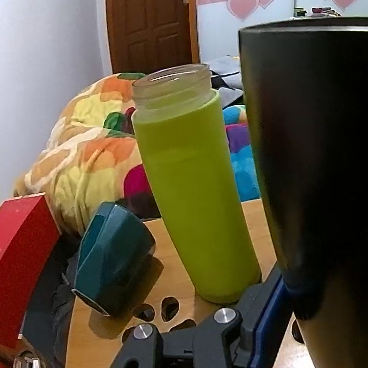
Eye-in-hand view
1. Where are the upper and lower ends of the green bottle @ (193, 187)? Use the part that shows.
(169, 68) and (235, 301)
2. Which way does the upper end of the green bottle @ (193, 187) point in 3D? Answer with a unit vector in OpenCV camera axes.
x=-0.27, y=-0.85, z=-0.45
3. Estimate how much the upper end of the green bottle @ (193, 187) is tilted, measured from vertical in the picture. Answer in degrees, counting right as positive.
-16
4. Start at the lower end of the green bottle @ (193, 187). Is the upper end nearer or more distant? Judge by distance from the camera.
nearer
